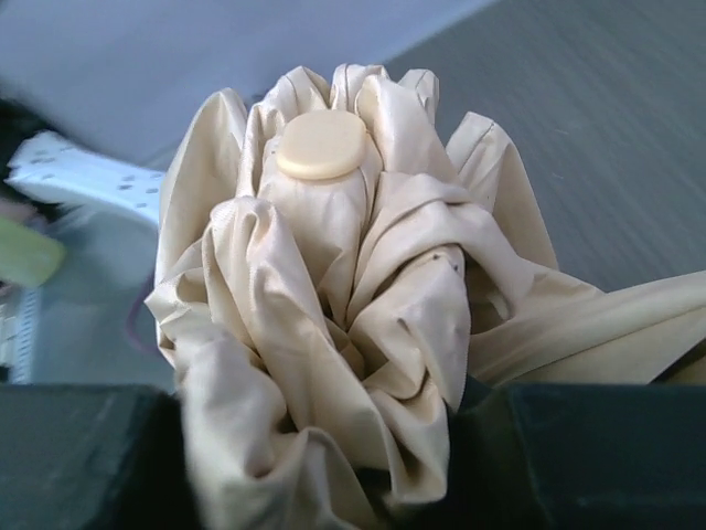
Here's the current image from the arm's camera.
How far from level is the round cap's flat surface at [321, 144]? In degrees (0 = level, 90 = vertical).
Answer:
21 degrees.
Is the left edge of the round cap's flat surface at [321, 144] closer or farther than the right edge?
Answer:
Farther.
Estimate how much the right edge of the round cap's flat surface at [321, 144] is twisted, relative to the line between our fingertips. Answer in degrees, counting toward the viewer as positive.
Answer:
5
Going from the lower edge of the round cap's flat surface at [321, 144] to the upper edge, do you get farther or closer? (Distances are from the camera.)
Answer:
Farther.
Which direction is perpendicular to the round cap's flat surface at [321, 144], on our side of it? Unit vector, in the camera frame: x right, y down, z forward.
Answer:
(-0.09, -0.62, -0.78)
